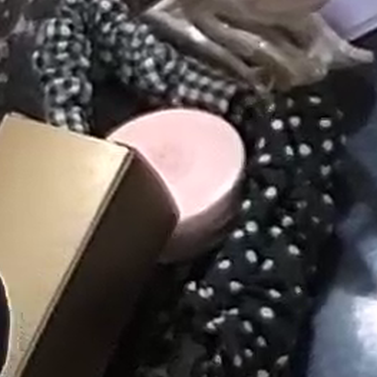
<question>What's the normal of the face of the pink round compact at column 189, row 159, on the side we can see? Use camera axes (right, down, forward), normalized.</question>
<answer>(-0.21, -0.68, -0.70)</answer>
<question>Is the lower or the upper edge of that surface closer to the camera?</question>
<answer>lower</answer>
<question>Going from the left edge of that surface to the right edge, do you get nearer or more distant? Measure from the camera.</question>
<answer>nearer</answer>
